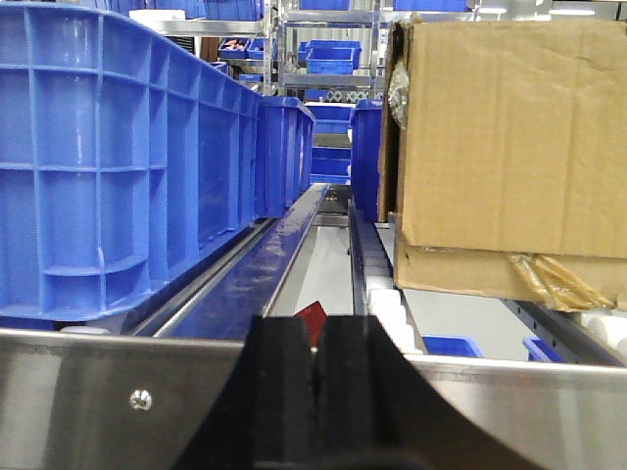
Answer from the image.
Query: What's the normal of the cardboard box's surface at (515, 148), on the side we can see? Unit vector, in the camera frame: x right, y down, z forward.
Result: (-0.19, 0.16, -0.97)
